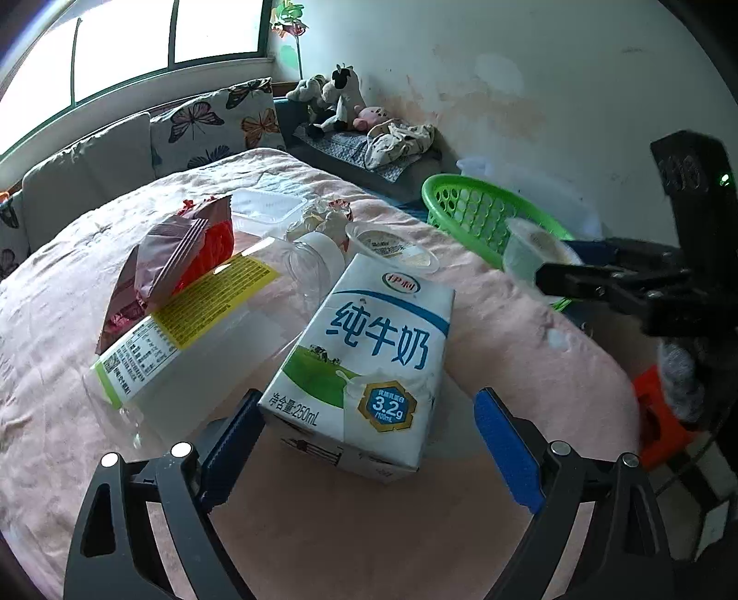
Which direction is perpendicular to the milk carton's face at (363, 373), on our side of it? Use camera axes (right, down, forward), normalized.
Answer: (0.17, -0.69, -0.70)
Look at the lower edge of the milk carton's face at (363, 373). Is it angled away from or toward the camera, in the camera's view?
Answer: toward the camera
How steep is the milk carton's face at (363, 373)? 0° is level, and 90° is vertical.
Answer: 3°
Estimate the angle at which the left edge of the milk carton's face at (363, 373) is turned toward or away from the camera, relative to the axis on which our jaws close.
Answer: toward the camera by 9°
